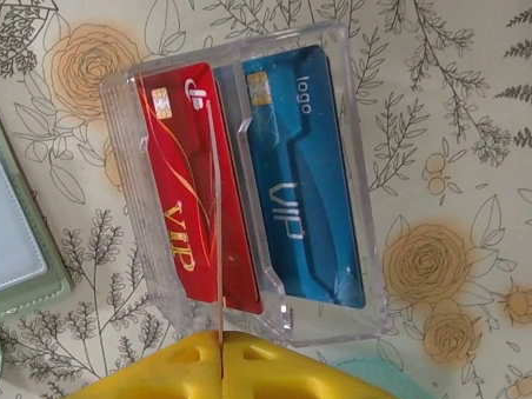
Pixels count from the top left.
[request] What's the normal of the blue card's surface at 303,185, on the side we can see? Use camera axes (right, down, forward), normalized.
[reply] [-0.56, 0.32, -0.77]
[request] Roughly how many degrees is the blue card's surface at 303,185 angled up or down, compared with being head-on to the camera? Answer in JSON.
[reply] {"direction": "down", "degrees": 20}
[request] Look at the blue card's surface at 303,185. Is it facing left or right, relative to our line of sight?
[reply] left
